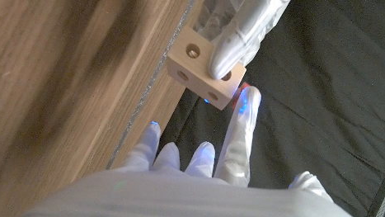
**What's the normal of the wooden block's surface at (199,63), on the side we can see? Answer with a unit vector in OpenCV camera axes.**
(0.06, -0.17, -0.98)

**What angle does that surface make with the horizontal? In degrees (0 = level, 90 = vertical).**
82 degrees

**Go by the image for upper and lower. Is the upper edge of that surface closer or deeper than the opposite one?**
deeper

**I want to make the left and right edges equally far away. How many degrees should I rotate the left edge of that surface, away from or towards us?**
turn it away from us by 6 degrees

